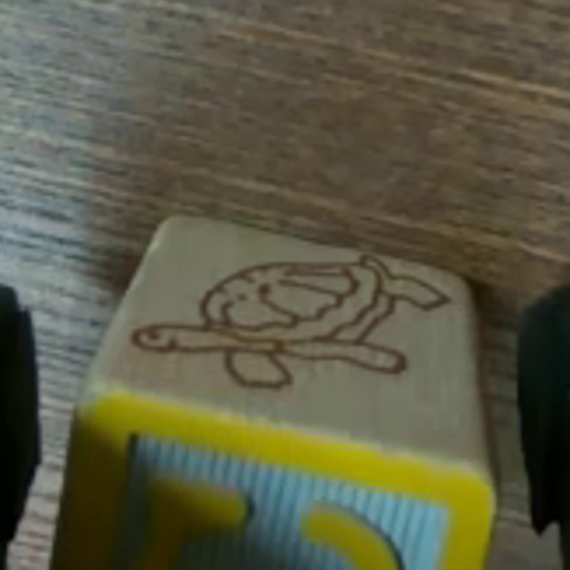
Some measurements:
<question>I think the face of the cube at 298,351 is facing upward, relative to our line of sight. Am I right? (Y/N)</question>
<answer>Y</answer>
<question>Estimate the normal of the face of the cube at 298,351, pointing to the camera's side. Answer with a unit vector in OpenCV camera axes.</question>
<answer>(0.18, -0.86, -0.48)</answer>
